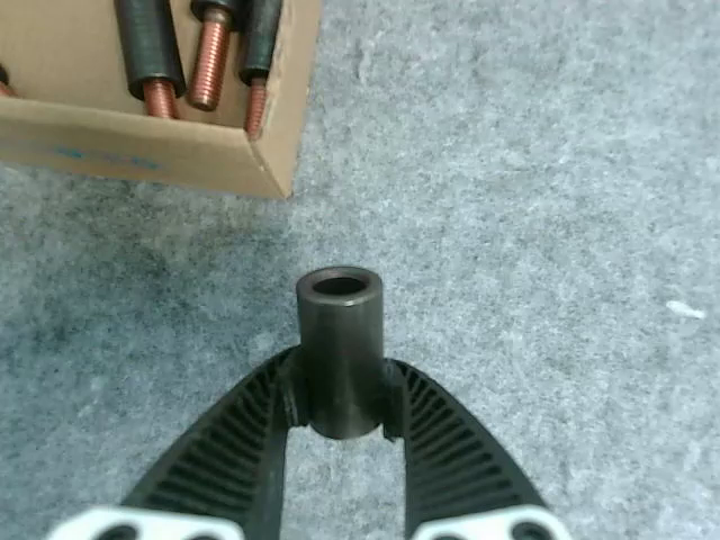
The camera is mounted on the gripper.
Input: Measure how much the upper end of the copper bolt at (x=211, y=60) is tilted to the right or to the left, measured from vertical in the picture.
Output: Right by 10°
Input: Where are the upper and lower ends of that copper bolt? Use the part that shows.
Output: (x=220, y=7) and (x=202, y=110)
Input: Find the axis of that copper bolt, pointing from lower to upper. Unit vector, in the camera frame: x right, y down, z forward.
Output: [0.20, -0.98, -0.09]
